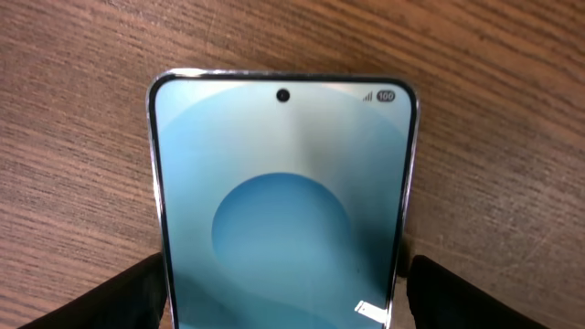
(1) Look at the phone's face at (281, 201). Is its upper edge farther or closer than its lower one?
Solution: Closer
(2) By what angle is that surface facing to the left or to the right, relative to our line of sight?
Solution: 0°
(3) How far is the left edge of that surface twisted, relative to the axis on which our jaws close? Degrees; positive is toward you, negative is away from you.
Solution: 2
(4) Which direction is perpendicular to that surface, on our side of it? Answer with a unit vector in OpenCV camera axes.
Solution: [0.03, 0.22, -0.97]
